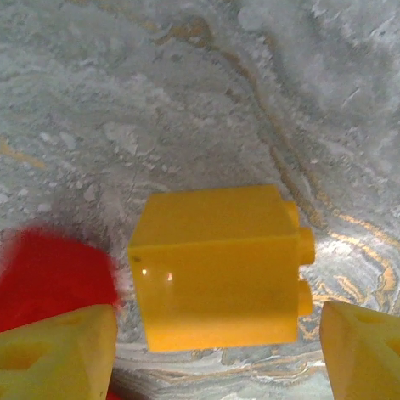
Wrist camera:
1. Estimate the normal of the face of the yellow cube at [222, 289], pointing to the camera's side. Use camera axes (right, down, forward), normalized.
(-0.02, 0.40, -0.92)
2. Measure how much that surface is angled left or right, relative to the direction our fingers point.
right by 1°
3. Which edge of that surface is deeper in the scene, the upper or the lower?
lower
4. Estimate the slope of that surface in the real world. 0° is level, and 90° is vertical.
0°
